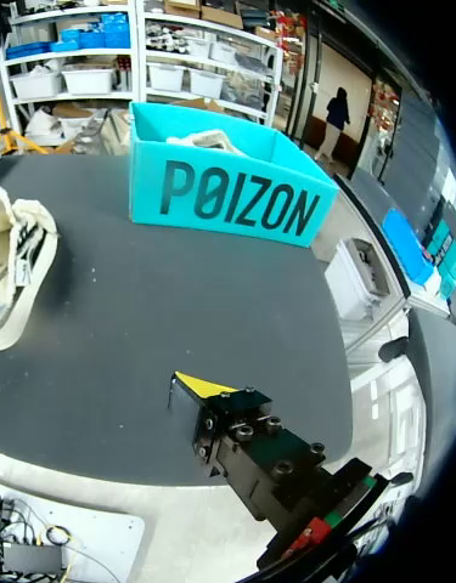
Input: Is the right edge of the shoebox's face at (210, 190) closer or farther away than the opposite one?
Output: Farther away.
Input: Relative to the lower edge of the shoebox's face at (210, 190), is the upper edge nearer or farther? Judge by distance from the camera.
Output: Nearer.
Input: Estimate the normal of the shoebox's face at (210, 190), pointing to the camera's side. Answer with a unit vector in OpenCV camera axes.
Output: (0.17, 0.80, -0.58)
